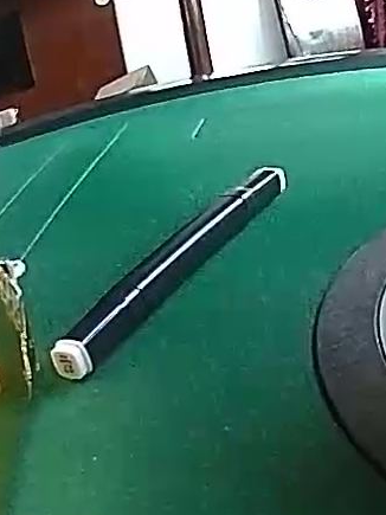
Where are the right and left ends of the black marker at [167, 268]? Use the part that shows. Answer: [284, 171] and [58, 373]
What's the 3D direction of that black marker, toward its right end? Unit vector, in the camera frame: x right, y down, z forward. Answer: [0.52, -0.47, 0.71]
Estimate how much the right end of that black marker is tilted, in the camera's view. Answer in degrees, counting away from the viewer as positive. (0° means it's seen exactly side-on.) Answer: 46
